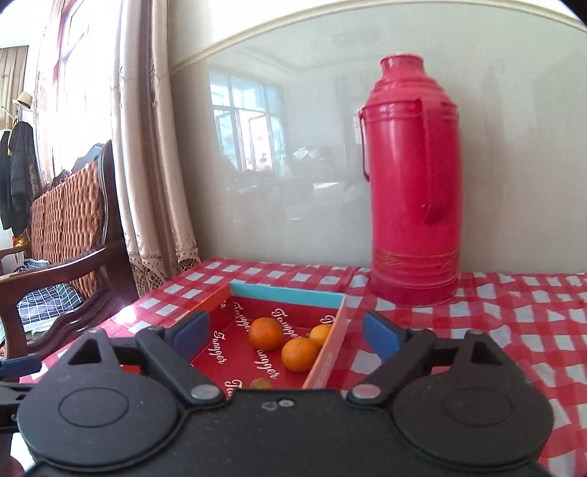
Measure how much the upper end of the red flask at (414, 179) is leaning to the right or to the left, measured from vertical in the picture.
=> 1° to the left
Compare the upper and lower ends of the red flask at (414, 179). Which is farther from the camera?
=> the lower end
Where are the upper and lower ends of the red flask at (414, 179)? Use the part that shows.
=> (402, 54) and (408, 305)
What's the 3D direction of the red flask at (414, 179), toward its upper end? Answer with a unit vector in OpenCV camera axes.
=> x=-0.10, y=-0.94, z=-0.32
